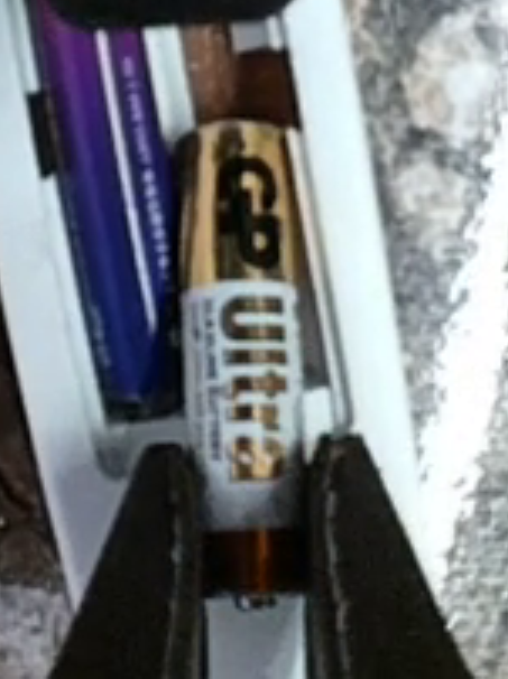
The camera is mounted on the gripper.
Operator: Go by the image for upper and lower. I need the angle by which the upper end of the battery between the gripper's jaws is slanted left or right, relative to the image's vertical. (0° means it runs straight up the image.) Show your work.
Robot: Ends: upper (x=230, y=122); lower (x=260, y=600)
Result: 4 degrees left
